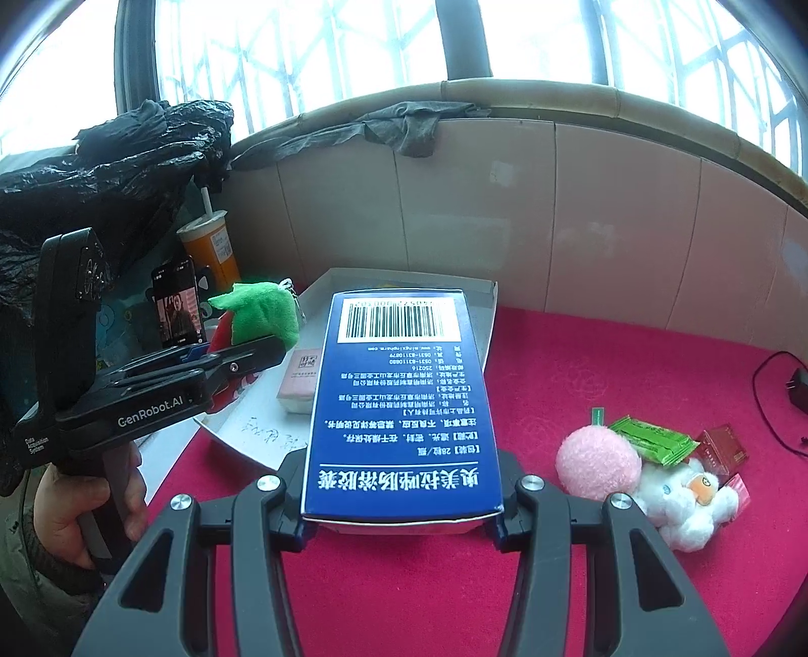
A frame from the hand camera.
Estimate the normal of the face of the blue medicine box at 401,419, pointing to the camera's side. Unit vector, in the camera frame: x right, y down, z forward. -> (0.01, -0.67, -0.74)
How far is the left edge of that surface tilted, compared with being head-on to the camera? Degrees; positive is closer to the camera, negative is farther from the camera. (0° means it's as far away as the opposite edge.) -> 0
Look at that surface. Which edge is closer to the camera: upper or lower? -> lower
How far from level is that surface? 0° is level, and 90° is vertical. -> 12°
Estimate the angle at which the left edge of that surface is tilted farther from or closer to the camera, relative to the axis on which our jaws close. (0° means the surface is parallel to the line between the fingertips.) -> 0°
